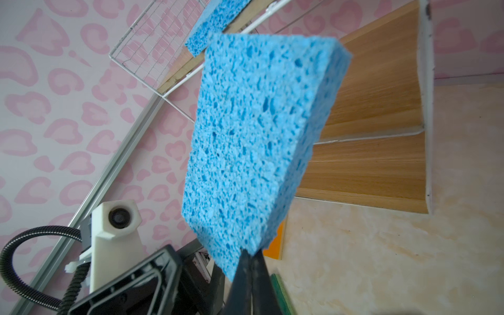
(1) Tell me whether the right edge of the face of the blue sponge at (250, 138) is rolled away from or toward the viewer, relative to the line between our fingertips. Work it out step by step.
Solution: Normal (right, down, forward): (-0.67, 0.06, -0.74)
Line between the fingertips: (1.00, 0.00, 0.02)
Result: toward
